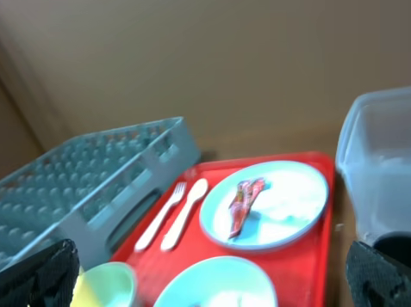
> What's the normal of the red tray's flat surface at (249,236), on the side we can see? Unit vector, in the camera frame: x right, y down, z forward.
x=-0.36, y=-0.83, z=-0.43
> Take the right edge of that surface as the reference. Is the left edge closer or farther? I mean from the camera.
farther
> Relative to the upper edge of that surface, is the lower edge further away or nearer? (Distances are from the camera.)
nearer
